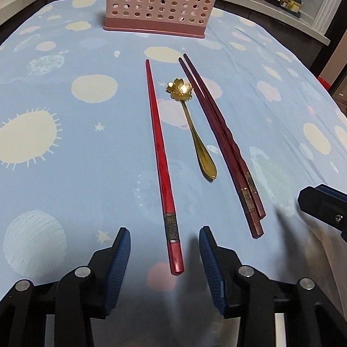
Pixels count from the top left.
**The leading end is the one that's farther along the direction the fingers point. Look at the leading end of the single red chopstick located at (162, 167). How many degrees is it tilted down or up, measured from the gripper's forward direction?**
45° up

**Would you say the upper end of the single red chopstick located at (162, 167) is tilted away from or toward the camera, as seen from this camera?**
Away

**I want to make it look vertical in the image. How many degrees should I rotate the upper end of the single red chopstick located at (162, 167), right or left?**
Turn it 8° right

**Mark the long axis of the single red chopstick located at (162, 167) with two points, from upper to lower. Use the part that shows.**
(147, 59) and (178, 275)

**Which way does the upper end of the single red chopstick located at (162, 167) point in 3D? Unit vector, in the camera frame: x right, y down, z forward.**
[-0.15, -0.85, 0.50]

